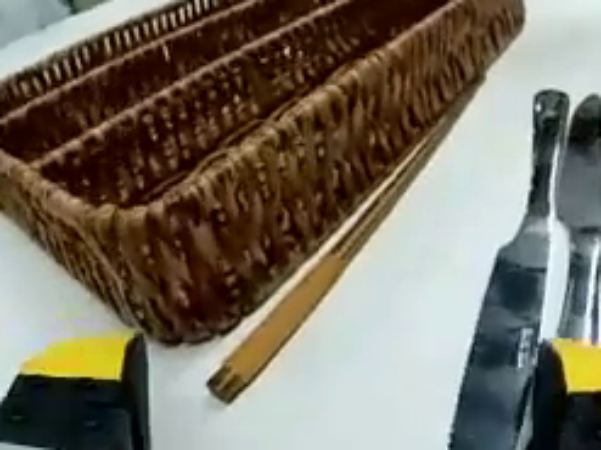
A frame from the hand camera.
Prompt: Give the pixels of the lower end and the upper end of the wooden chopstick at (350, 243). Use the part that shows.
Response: (216, 396) and (477, 81)

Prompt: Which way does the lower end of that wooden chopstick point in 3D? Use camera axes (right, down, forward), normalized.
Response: x=-0.56, y=0.58, z=-0.59

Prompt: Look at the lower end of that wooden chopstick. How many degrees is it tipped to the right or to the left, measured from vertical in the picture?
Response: To the left by 40°.

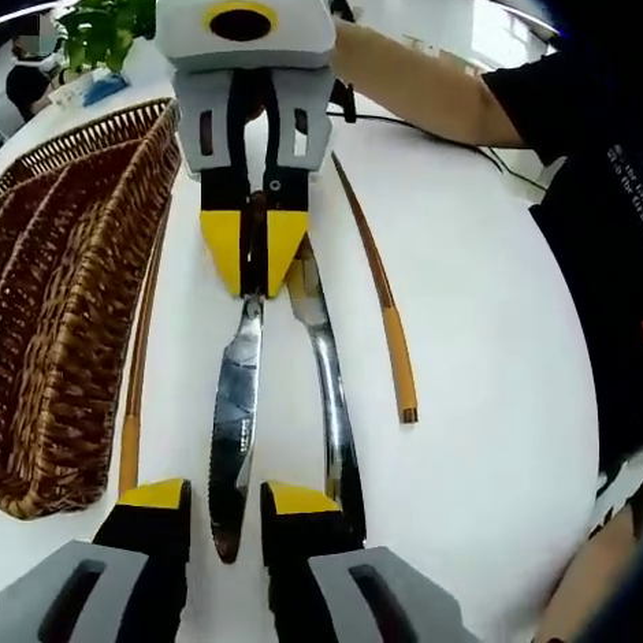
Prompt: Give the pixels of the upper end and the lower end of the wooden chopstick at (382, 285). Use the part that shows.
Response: (331, 153) and (408, 424)

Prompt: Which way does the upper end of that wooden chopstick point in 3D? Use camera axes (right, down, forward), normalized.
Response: x=-0.11, y=-0.88, z=0.45

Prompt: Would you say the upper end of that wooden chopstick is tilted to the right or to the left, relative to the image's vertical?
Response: To the left.

